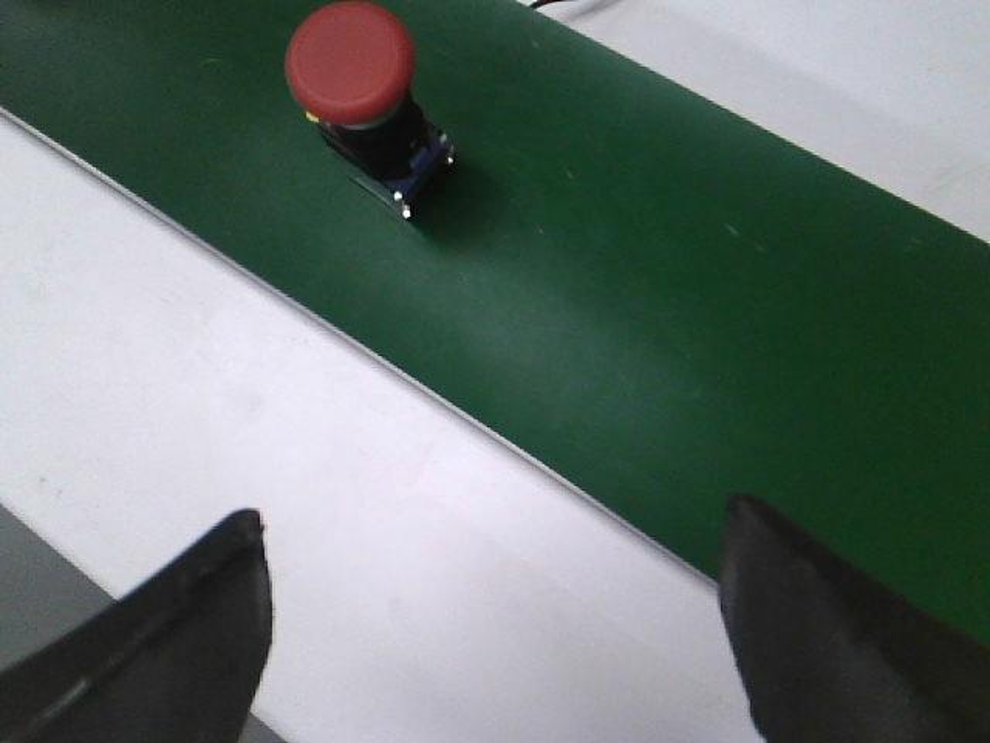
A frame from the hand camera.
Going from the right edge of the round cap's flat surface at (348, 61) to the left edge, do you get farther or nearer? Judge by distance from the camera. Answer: farther
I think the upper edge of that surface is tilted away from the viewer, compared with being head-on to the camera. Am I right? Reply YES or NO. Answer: YES
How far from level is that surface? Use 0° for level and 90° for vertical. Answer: 5°
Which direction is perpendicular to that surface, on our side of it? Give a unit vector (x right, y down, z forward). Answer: x=-0.09, y=-0.10, z=-0.99
